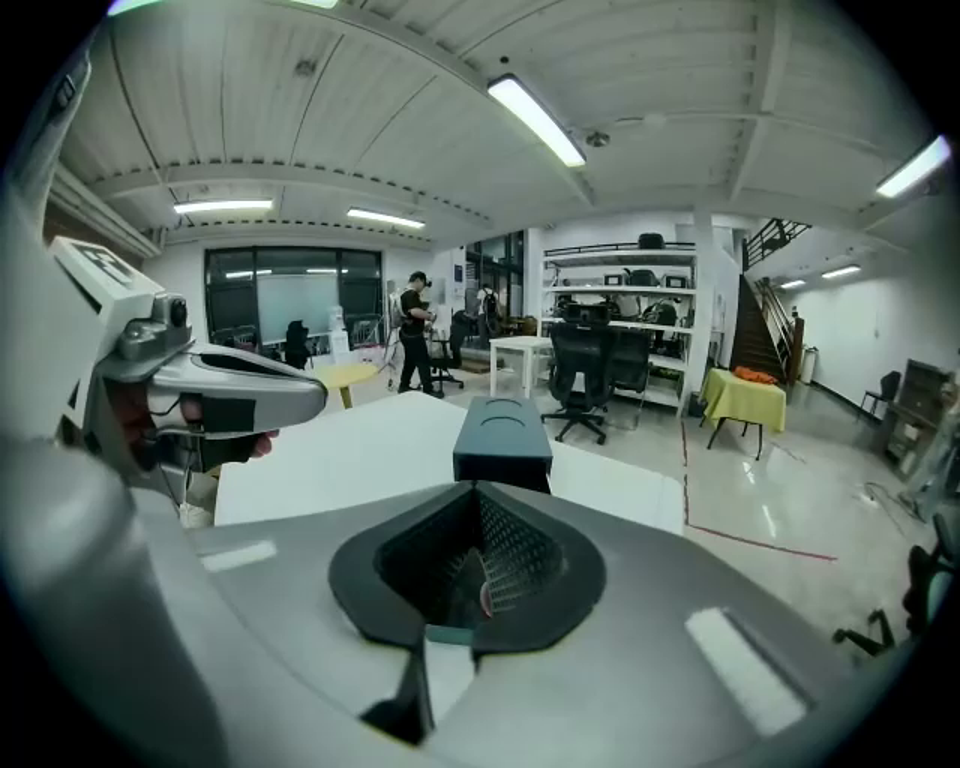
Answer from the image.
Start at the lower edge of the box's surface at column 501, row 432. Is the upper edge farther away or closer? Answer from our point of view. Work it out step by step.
Normal (right, down, forward): [0.00, -0.95, -0.30]
Result: farther away
